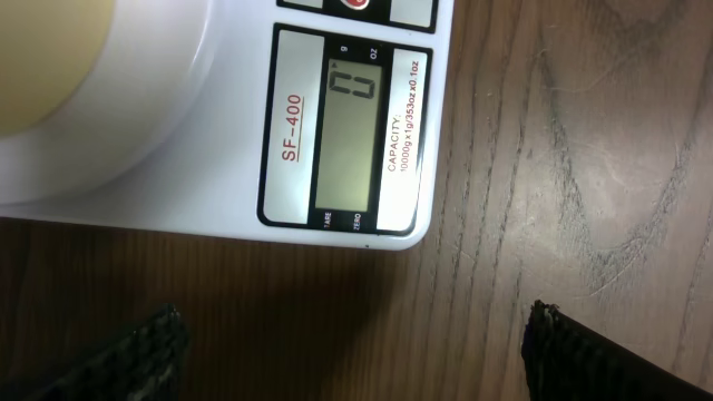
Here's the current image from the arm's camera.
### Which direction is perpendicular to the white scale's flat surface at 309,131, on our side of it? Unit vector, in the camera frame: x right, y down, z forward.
[0.15, 0.06, -0.99]

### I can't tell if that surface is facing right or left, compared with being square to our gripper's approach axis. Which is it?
Right.

